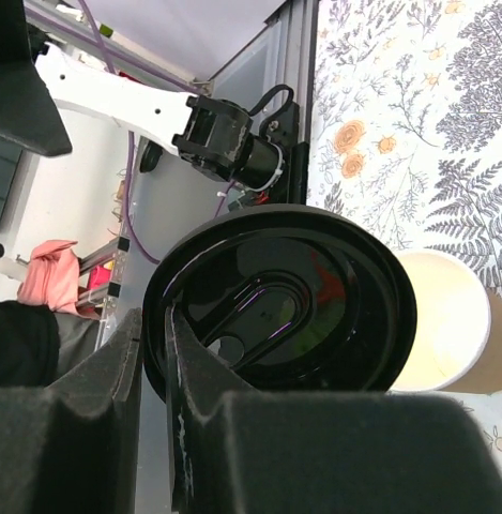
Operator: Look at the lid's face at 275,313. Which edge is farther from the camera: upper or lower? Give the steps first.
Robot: Normal (right, down, forward): x=0.15, y=0.41, z=-0.90
Result: lower
